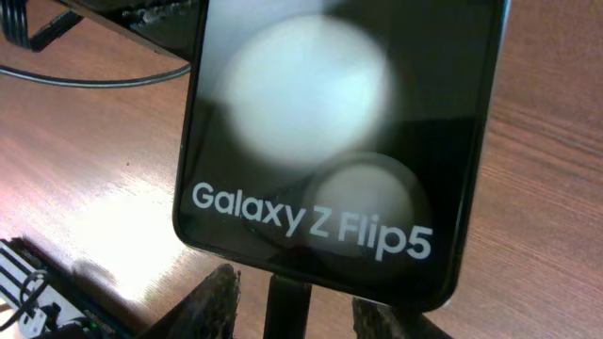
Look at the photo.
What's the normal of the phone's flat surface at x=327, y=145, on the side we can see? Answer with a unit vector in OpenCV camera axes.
[-0.28, -0.01, -0.96]
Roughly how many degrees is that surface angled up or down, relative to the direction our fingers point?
up by 25°
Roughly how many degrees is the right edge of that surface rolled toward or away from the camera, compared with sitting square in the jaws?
toward by 17°
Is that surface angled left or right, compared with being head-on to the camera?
left
